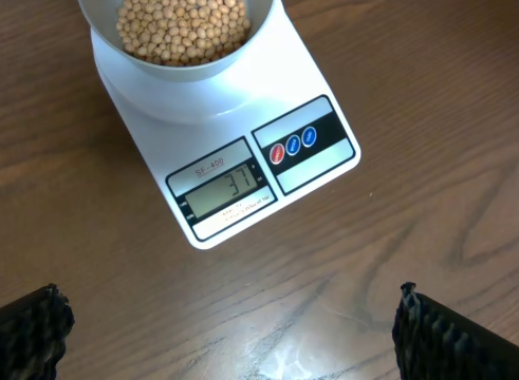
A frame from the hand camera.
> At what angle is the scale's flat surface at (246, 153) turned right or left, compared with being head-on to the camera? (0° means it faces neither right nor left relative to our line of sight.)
Right by 10 degrees.
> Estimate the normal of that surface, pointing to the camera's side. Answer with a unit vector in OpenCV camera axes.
(0.20, -0.03, -0.98)
